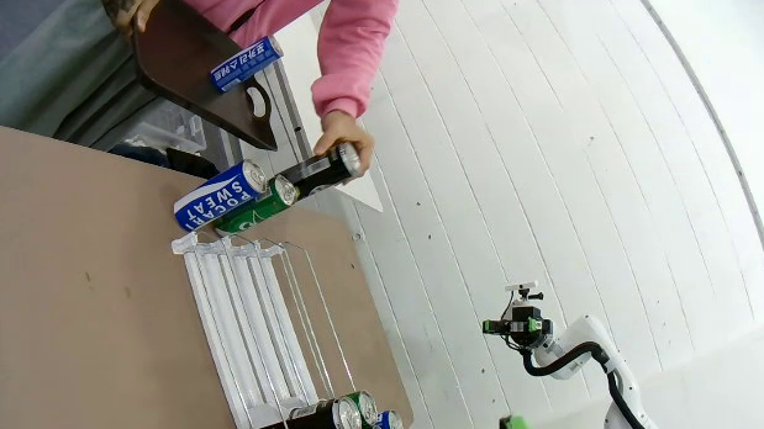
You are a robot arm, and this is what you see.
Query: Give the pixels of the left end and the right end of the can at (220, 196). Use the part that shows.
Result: (177, 221) and (264, 173)
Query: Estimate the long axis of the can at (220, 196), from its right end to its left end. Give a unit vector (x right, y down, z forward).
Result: (-0.91, 0.37, 0.19)
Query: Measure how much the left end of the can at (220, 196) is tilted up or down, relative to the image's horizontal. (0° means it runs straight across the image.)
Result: 29 degrees down
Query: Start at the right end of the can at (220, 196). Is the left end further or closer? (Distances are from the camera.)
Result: further
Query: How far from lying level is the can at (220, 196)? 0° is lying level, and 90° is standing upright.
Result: 87 degrees
